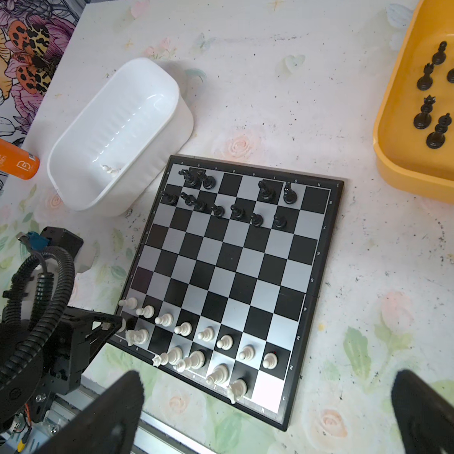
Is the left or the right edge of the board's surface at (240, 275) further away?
left
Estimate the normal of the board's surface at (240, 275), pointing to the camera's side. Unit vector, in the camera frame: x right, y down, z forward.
[-0.42, -0.28, -0.86]
